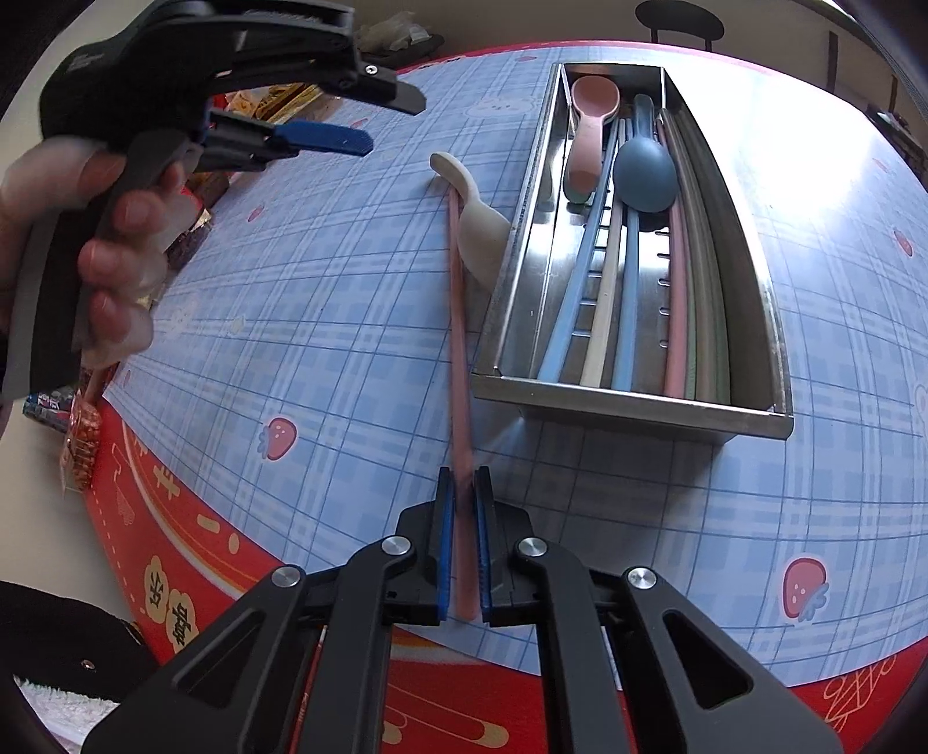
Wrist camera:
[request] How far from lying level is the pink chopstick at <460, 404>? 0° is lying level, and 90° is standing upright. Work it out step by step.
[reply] Ends: upper <452, 187>; lower <468, 620>
Axis, lower to upper (right, down, forward): (-0.04, -0.90, 0.43)
Up: (-0.31, -0.40, -0.86)
Result: 0°
